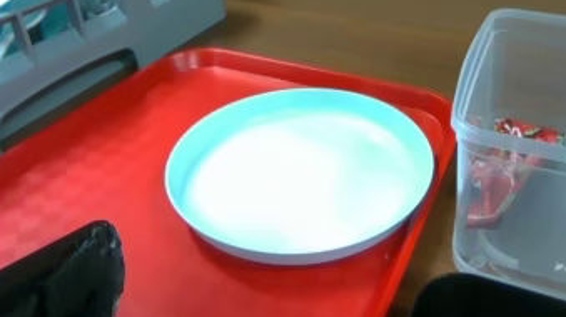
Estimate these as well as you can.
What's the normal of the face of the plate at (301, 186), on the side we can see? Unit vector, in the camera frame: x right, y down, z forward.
[-0.07, -0.78, -0.62]
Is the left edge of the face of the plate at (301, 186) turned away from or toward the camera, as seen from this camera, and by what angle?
5 deg away
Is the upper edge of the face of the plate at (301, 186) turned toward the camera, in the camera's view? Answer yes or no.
No
